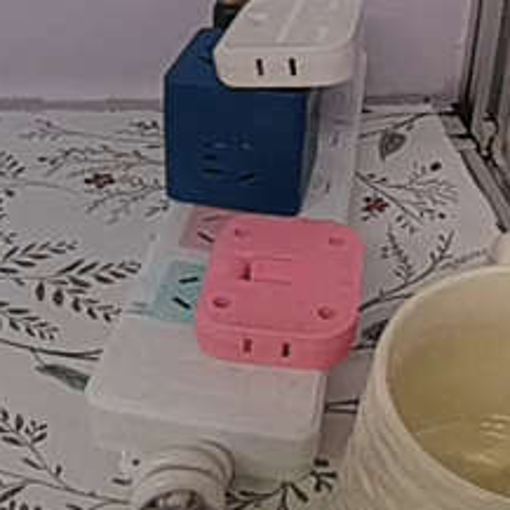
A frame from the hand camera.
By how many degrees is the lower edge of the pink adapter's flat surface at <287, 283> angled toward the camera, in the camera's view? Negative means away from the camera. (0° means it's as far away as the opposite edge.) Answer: 47
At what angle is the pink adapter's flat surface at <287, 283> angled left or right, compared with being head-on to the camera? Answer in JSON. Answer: {"direction": "none", "degrees": 0}
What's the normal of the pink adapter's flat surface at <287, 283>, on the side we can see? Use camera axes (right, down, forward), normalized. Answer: x=-0.02, y=-0.76, z=-0.65
